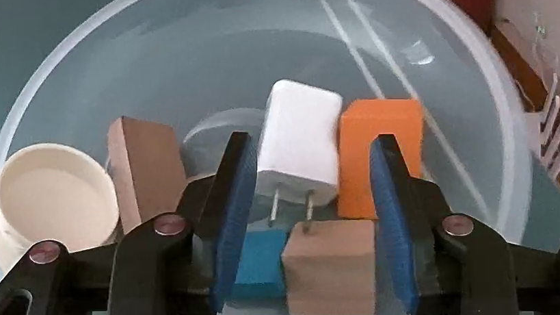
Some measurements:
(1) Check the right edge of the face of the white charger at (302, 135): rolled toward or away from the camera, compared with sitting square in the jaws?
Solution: away
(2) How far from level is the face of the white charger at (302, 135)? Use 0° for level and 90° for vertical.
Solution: 20 deg
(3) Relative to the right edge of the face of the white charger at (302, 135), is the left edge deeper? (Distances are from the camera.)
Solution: no
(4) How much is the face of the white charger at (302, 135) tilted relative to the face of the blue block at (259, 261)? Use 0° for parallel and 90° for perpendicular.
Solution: 21 deg
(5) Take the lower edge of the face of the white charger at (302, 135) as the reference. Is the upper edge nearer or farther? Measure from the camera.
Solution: farther
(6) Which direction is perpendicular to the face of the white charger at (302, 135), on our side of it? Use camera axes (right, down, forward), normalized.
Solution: [0.16, -0.48, -0.87]
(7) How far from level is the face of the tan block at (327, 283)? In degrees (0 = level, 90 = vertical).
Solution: 42 deg
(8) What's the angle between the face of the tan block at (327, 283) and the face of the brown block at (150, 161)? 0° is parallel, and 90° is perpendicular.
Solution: 70 deg
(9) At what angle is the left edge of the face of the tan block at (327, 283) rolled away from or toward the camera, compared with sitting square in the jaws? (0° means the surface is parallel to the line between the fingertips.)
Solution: away by 7 deg
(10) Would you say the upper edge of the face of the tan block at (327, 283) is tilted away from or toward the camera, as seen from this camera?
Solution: toward
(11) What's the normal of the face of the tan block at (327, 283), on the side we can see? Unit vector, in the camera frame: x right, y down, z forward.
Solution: [-0.19, 0.22, -0.96]
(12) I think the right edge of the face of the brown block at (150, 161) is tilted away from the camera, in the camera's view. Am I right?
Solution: yes
